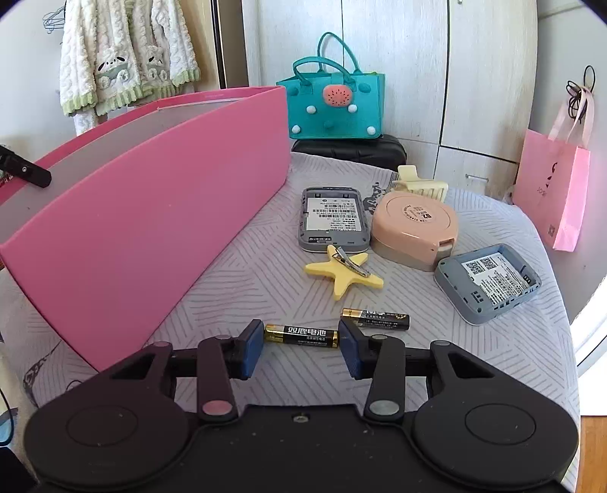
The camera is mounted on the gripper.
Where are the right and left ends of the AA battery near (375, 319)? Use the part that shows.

(409, 324) and (341, 313)

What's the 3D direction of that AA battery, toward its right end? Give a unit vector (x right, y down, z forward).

(0.97, 0.14, -0.18)

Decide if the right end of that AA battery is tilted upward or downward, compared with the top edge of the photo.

down

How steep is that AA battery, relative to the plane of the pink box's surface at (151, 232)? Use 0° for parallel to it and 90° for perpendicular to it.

82°

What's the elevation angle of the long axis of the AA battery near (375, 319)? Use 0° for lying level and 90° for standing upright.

1°

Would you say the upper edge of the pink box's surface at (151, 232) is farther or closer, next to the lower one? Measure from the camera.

closer

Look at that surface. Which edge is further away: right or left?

right

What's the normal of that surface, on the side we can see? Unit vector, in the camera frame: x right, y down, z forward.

(0.93, 0.21, -0.30)

